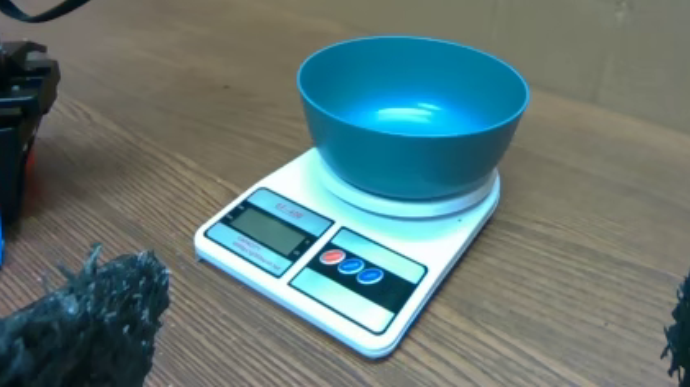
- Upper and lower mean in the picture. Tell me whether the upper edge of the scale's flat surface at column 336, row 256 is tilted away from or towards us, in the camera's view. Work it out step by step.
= Normal (right, down, forward): x=-0.05, y=-0.74, z=-0.67
Result: away
